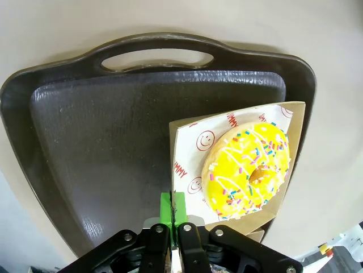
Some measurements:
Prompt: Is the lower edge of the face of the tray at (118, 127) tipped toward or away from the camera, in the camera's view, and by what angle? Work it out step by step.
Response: Normal (right, down, forward): [0.17, 0.49, -0.85]
Result: 27° away

